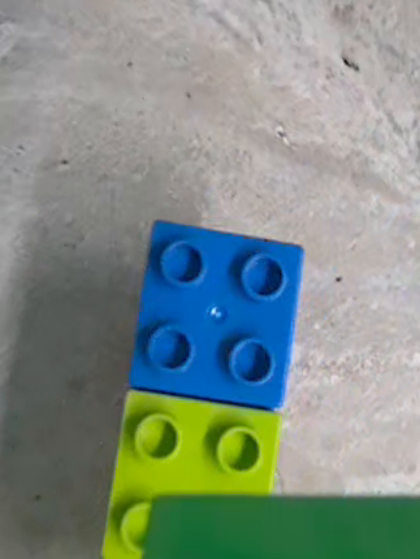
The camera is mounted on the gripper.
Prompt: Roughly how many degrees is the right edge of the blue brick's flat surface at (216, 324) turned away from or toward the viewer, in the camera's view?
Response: Away by 2°

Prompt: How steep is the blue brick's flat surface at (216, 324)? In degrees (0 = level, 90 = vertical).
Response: 1°

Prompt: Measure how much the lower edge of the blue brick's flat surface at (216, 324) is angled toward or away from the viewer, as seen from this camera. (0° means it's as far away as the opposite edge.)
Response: Toward by 3°

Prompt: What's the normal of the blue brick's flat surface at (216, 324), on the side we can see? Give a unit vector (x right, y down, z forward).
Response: (0.03, -0.09, -1.00)

